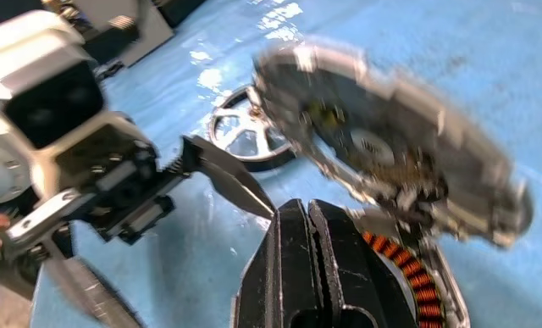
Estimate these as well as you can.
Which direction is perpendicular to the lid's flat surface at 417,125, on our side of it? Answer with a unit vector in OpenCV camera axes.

x=-0.57, y=0.81, z=-0.13

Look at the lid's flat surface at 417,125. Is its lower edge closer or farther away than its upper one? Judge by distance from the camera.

farther away

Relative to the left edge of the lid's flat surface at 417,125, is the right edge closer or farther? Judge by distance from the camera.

closer

